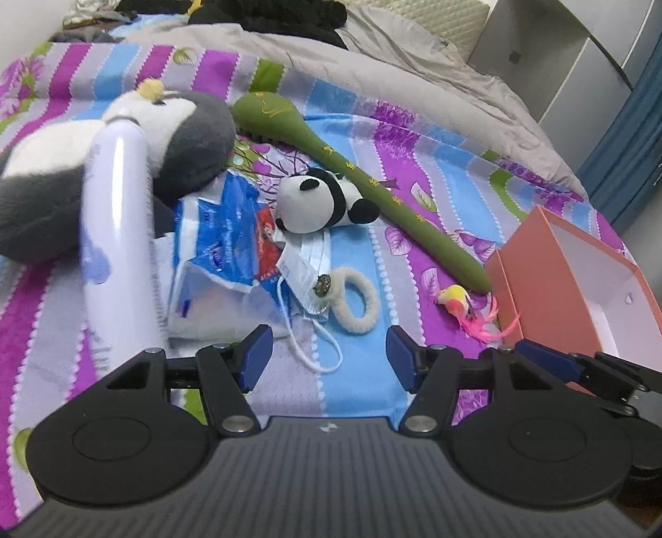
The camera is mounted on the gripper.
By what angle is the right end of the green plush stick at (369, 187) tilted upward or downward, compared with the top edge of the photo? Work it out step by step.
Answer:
Ends: right (489, 292); left (240, 94)
Result: Down by 39 degrees.
